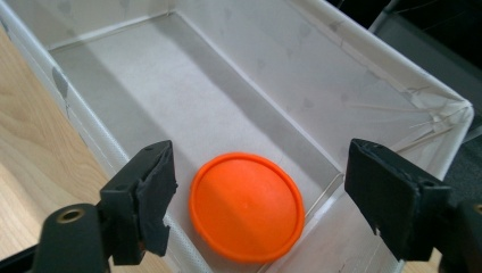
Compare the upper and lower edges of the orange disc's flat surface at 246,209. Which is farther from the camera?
The upper edge

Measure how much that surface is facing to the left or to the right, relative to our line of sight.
To the right by 11 degrees

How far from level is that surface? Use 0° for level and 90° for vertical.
4 degrees

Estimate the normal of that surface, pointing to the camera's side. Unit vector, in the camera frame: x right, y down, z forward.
x=0.18, y=-0.43, z=-0.89

